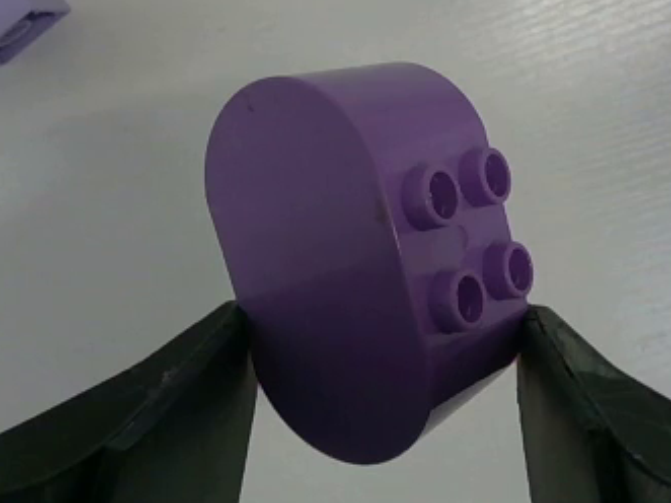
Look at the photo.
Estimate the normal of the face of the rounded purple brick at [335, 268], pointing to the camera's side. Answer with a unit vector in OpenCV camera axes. x=-0.62, y=0.29, z=-0.73
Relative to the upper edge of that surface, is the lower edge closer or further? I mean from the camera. Further
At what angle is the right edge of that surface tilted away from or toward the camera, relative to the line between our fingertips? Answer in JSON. {"direction": "toward", "degrees": 32}
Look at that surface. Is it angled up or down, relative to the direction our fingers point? Up
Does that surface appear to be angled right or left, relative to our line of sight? Left
